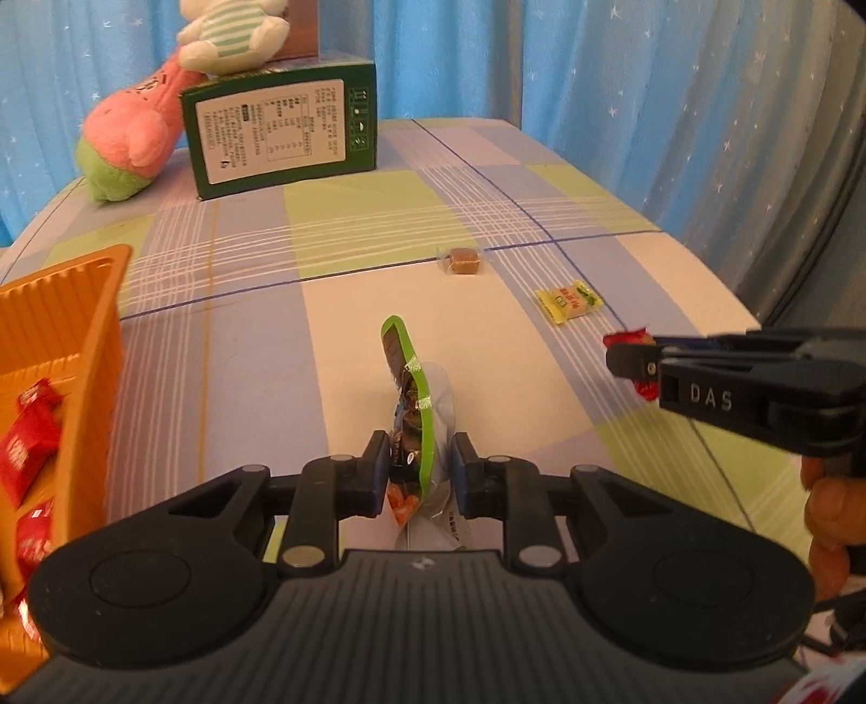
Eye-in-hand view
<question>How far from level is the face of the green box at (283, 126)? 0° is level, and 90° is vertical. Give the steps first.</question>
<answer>Normal (right, down, forward): [0.36, 0.67, -0.65]
Up: [0.08, -0.66, -0.75]
Result: 86 deg.</answer>
